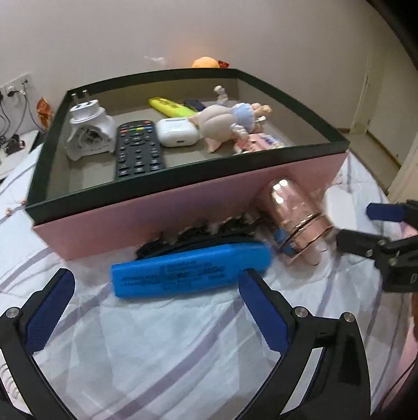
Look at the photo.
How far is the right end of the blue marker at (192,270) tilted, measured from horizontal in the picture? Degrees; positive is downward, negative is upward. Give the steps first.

Ends: right (270,249); left (112,285)
Result: -13

